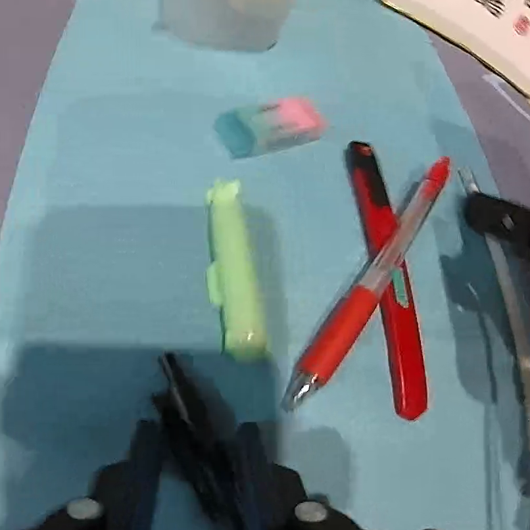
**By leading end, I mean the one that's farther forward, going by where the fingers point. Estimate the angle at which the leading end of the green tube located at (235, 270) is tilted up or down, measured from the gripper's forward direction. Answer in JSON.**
{"direction": "up", "degrees": 61}

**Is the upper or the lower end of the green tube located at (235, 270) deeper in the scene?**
The upper end

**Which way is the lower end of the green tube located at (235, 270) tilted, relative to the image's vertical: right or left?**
Right

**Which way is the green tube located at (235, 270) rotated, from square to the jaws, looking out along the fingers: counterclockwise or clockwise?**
Counterclockwise

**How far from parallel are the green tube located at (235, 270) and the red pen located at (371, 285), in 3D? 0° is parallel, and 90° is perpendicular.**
47 degrees

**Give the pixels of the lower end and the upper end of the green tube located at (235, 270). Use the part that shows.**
(248, 360) and (220, 180)

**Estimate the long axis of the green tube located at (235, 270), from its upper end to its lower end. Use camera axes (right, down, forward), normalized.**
x=0.16, y=0.92, z=-0.37

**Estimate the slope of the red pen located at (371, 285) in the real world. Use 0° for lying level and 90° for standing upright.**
2 degrees

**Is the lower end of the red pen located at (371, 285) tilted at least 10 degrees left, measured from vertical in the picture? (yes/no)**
Yes

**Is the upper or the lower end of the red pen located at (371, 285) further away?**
The upper end

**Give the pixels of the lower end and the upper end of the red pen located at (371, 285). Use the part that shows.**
(285, 408) and (447, 157)

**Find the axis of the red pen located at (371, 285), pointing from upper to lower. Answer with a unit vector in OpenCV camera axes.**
x=-0.57, y=0.65, z=-0.50

